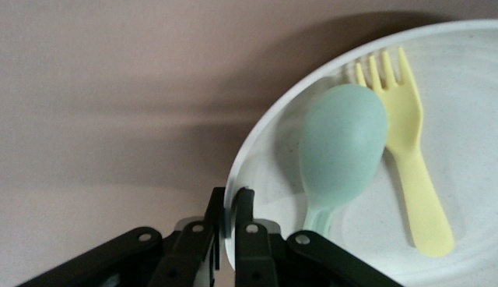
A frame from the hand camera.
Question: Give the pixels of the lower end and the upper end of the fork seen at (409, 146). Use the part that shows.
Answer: (434, 256) and (387, 50)

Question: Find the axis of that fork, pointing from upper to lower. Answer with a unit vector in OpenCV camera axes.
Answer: [0.41, 0.75, 0.53]

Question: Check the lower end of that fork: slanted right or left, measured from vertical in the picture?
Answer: right

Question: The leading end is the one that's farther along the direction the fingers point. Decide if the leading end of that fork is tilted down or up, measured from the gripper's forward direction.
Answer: down

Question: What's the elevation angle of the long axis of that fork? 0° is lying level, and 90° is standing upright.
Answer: 3°

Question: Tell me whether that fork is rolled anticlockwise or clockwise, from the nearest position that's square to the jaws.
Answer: anticlockwise

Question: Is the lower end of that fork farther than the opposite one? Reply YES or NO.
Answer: YES

